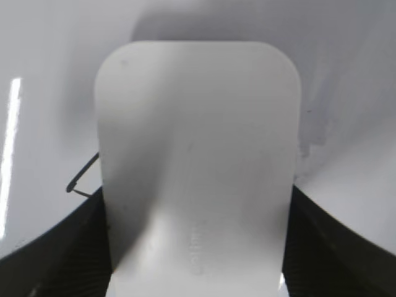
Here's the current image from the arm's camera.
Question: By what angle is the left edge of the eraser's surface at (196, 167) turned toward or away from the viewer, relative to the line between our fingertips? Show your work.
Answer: Normal (right, down, forward): x=-0.02, y=0.29, z=-0.96
Line between the fingertips: x=1.00, y=-0.01, z=0.02
Result: 2 degrees away

